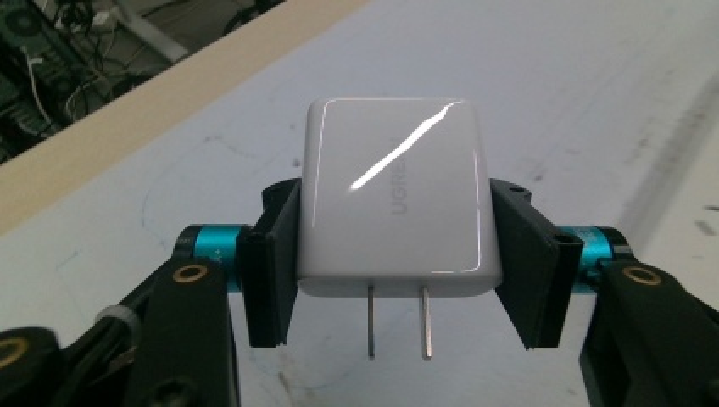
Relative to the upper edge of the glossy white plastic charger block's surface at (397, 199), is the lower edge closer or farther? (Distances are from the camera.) closer
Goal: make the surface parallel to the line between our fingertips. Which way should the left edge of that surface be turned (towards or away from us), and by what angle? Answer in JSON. {"turn": "towards", "degrees": 2}
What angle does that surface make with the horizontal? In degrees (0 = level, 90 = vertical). 9°
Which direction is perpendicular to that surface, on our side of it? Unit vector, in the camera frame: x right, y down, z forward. x=-0.03, y=-0.40, z=-0.92
